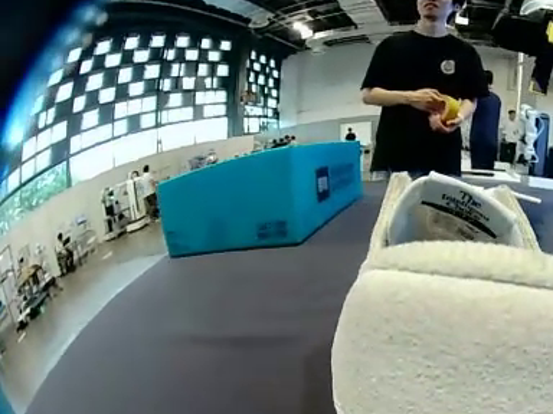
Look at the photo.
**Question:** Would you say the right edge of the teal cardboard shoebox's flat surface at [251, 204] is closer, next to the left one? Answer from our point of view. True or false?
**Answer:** True

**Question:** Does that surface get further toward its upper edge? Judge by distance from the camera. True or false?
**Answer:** False

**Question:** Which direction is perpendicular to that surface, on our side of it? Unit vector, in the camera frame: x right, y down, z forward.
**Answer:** [-0.47, 0.24, -0.85]

